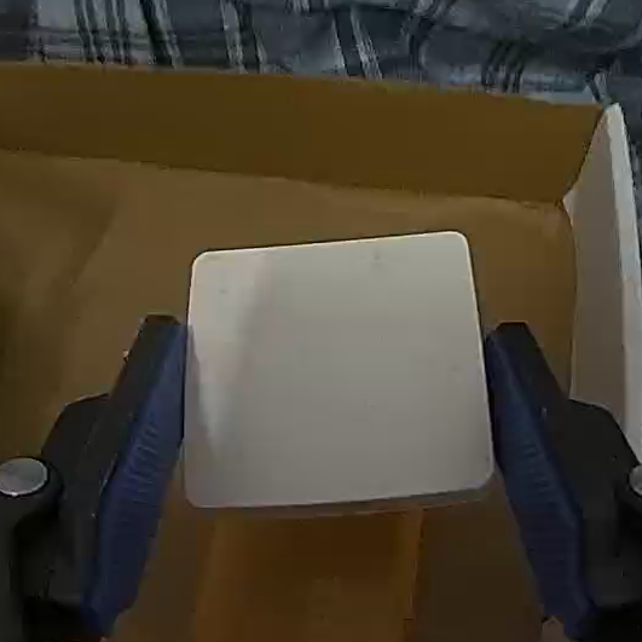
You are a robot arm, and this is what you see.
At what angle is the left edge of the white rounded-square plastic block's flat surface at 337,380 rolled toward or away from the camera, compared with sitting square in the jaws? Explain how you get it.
Normal (right, down, forward): x=-0.14, y=-0.36, z=-0.92
Line between the fingertips: x=1.00, y=0.00, z=-0.01
Result: Away by 8 degrees.
